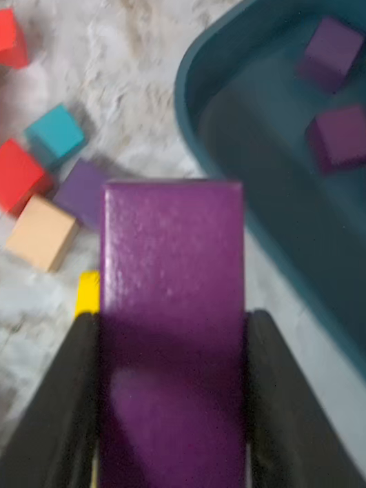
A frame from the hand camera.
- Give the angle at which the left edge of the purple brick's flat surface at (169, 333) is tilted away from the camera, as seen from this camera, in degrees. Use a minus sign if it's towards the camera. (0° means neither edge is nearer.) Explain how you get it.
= Normal (right, down, forward): x=0.03, y=0.13, z=-0.99
Result: 0
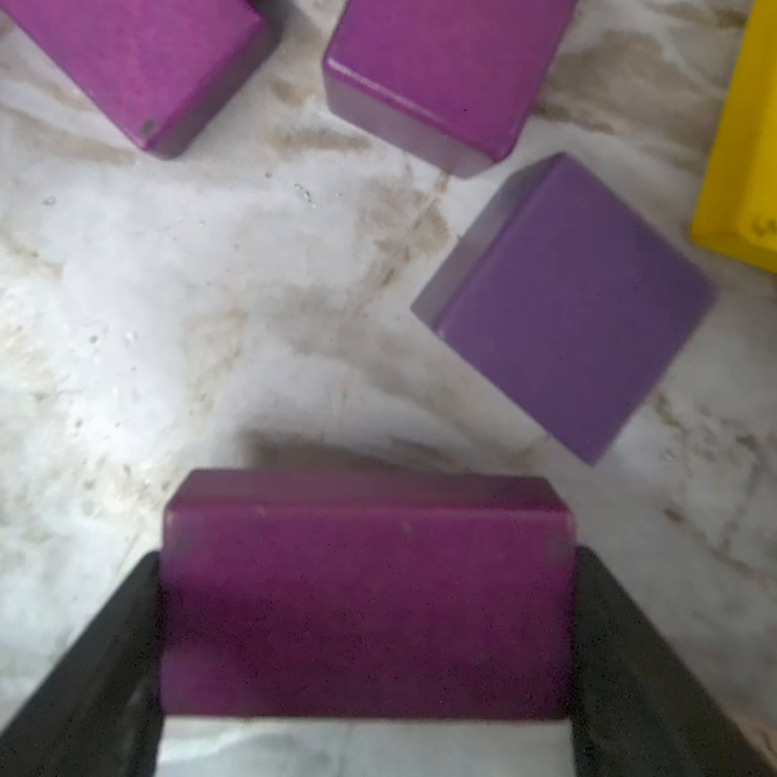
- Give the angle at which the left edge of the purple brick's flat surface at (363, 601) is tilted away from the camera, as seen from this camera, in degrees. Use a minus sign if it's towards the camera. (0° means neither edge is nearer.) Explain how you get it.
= Normal (right, down, forward): x=0.05, y=0.23, z=-0.97
Result: -1
